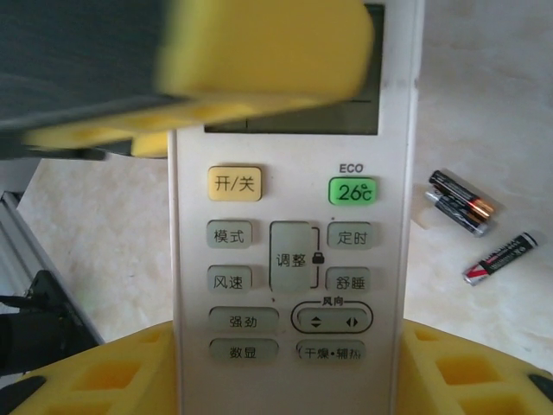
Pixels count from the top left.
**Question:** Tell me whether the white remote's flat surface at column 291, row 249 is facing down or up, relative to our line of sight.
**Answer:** down

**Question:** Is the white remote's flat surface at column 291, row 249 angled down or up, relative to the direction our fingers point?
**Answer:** up

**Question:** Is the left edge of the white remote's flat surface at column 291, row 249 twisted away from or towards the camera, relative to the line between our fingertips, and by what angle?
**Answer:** 3° away

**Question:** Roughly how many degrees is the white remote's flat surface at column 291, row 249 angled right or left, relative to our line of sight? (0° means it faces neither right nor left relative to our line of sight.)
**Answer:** 0°

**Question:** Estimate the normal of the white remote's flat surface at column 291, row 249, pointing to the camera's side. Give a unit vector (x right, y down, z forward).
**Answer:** (-0.04, 0.10, -0.99)

